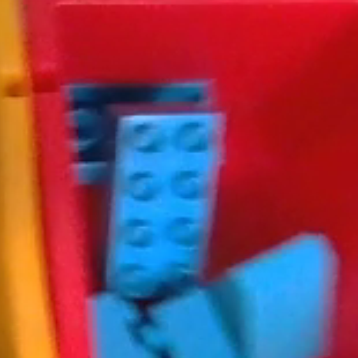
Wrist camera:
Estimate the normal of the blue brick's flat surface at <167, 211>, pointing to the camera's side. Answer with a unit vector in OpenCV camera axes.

[0.33, 0.21, -0.92]

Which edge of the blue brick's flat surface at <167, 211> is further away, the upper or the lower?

The lower edge

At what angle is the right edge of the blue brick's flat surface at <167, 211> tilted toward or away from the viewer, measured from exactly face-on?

Away from the viewer by 19°

